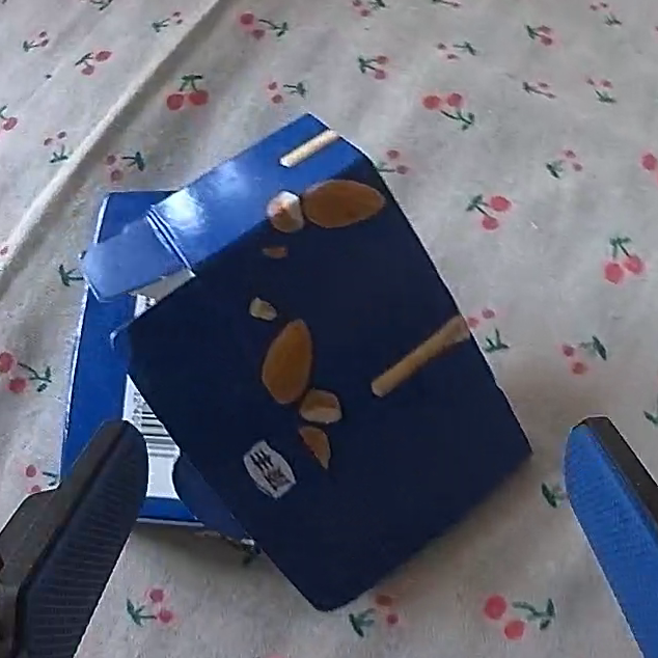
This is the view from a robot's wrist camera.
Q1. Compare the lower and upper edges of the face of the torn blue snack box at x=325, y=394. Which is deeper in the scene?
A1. the lower edge

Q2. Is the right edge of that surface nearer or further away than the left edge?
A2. further away

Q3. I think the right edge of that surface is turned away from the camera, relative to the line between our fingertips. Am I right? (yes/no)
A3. yes

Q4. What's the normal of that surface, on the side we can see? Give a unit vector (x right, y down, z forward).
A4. x=0.31, y=0.12, z=-0.94

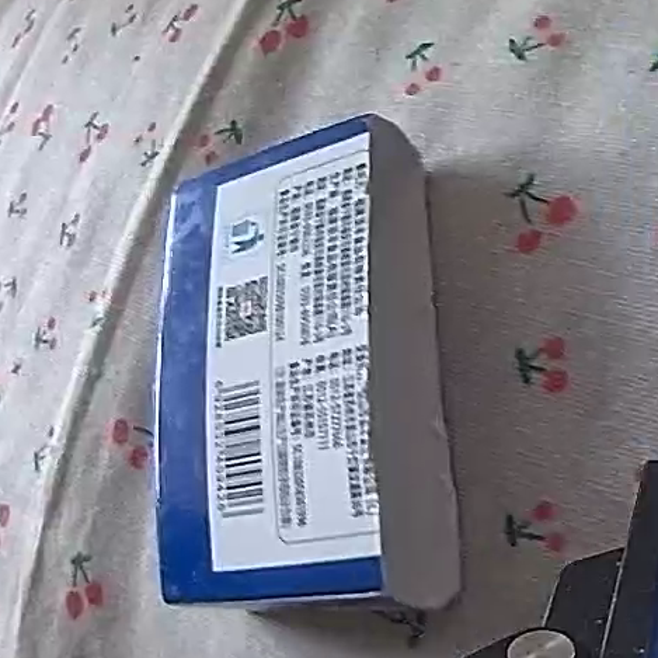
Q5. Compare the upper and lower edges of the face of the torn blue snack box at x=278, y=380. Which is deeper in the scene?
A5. the upper edge

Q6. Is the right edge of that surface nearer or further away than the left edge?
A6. nearer

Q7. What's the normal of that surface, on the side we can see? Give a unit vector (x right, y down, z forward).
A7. x=-0.58, y=-0.29, z=-0.76

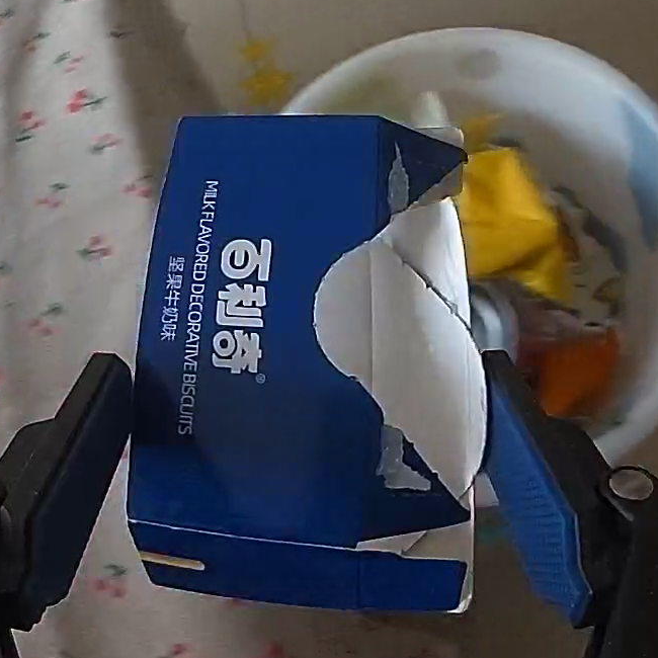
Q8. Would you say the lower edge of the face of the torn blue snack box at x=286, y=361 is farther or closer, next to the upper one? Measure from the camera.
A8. closer

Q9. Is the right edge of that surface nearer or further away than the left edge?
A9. nearer

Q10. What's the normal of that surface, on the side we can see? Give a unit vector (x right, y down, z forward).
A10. x=-0.09, y=-0.26, z=-0.96

